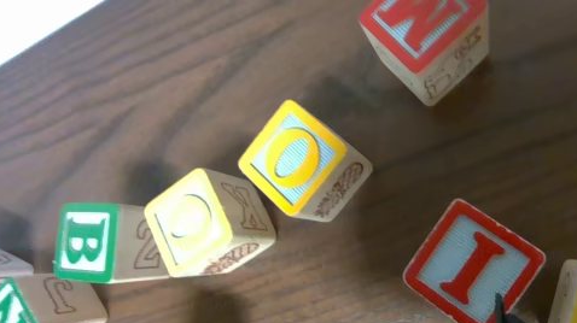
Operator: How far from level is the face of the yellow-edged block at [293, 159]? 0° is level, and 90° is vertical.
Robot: 2 deg.
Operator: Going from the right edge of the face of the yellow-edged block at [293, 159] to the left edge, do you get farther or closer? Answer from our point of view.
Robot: Farther.
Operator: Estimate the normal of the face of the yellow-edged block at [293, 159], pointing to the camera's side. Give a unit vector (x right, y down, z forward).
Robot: [-0.46, -0.19, -0.87]
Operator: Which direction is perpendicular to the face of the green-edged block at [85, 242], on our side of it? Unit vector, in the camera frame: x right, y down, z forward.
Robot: [-0.46, -0.21, -0.86]
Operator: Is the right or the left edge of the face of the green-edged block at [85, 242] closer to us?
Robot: Right.
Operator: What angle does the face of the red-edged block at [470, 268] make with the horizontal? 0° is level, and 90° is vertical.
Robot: 0 deg.
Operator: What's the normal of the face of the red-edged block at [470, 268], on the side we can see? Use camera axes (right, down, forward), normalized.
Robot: [-0.47, -0.22, -0.85]
